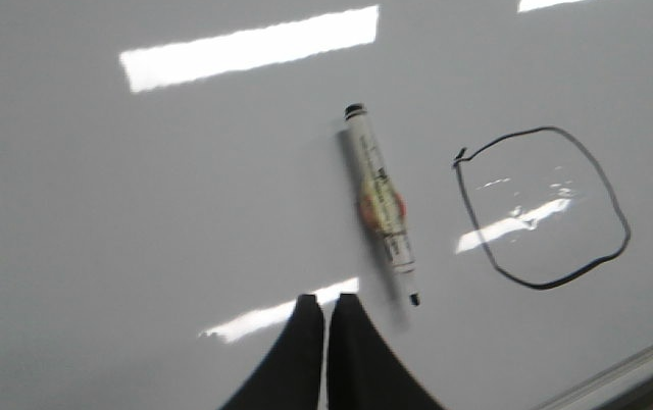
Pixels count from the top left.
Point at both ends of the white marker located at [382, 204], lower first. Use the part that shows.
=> [415, 305] and [351, 105]
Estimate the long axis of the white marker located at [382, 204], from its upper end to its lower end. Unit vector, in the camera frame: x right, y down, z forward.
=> x=0.28, y=0.94, z=-0.18
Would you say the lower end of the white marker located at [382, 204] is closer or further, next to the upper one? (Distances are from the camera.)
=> Closer.
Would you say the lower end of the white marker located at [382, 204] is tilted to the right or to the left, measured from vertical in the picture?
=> Right.
